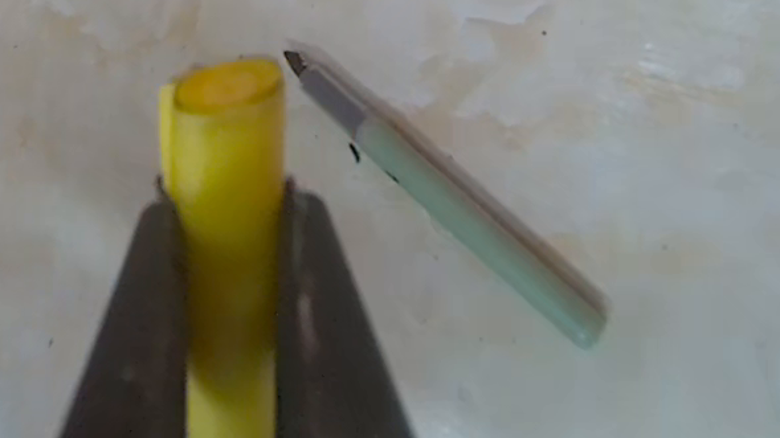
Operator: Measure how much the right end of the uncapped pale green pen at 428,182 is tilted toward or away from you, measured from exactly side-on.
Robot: 20 degrees toward
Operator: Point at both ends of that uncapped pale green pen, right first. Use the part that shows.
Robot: 598,337 and 286,51
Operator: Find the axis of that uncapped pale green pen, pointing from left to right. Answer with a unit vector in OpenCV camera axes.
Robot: x=0.72, y=0.60, z=-0.34
